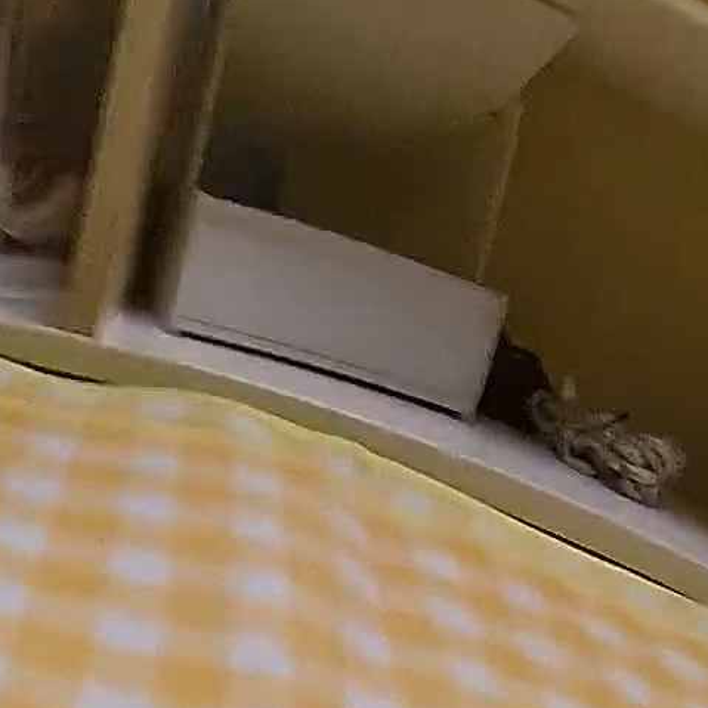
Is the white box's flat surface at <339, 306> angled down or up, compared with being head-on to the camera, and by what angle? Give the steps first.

Normal (right, down, forward): x=0.27, y=0.13, z=-0.95
Result: 5° down

